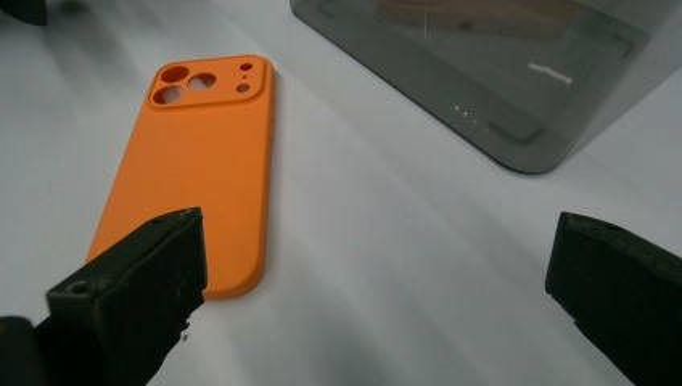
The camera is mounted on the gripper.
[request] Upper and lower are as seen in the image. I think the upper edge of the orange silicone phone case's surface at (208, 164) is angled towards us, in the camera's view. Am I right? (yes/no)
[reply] No
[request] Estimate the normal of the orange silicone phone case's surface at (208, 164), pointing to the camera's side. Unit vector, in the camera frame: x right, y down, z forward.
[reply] (-0.06, -0.54, -0.84)
